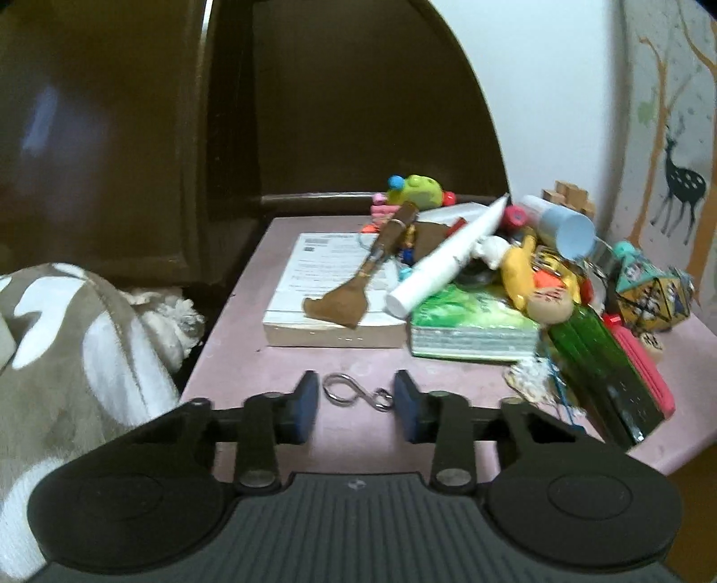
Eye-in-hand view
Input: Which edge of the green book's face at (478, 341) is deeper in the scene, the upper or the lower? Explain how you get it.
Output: Normal (right, down, forward): x=-0.25, y=0.37, z=-0.89
Result: Lower.
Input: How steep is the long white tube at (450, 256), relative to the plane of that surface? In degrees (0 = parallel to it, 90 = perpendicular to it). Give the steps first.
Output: Ends: left (390, 314); right (509, 198)
Axis, right to left (right, down, forward): x=-0.70, y=0.59, z=-0.41
Other normal: x=-0.25, y=0.37, z=-0.89
Result: 49 degrees.
